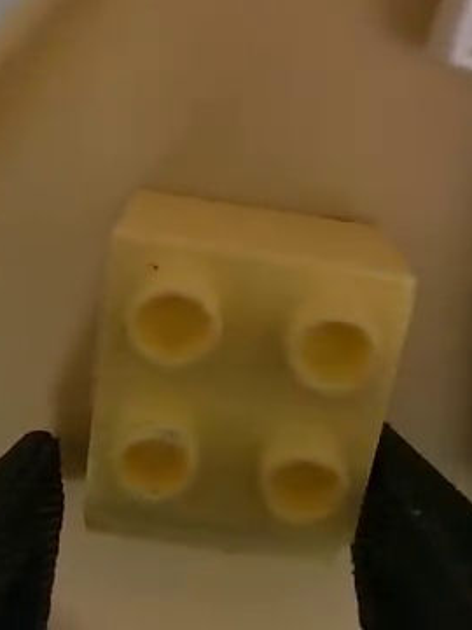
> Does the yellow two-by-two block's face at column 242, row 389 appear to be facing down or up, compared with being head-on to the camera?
down
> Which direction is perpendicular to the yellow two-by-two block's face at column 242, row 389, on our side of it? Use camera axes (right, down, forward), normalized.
x=-0.03, y=0.35, z=-0.94
